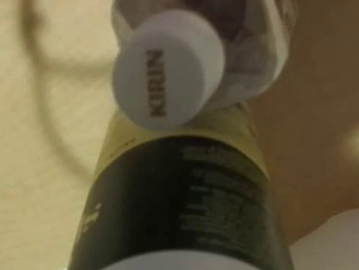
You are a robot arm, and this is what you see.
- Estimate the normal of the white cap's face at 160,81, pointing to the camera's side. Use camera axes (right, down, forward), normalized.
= [-0.15, 0.45, -0.88]
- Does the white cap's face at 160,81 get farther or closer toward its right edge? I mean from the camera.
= Closer.
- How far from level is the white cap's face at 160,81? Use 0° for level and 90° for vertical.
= 5°.
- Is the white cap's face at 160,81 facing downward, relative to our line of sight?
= Yes.
